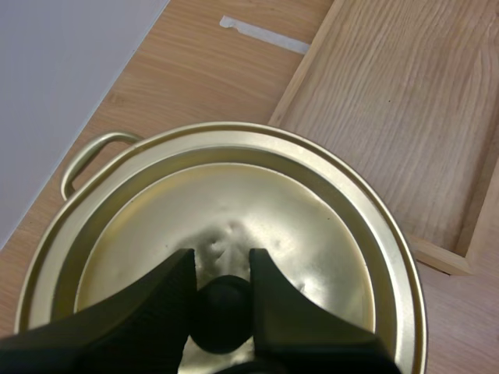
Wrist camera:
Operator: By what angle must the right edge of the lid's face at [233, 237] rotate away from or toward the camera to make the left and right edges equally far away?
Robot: turn it away from the camera by 5°
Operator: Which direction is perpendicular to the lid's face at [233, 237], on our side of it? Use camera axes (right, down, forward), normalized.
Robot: (-0.04, -0.16, -0.99)
